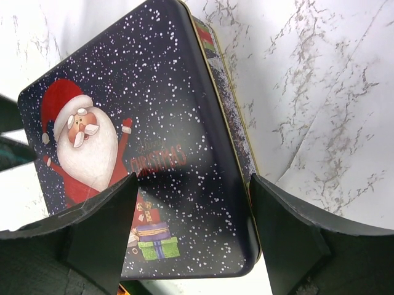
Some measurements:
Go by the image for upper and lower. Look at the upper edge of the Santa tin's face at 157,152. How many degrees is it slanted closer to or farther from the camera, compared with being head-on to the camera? Closer by 9 degrees
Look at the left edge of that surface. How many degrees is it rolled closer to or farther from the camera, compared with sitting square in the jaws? Farther by 26 degrees
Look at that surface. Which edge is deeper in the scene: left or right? Left
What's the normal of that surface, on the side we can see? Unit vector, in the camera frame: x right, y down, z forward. [-0.43, 0.12, -0.90]
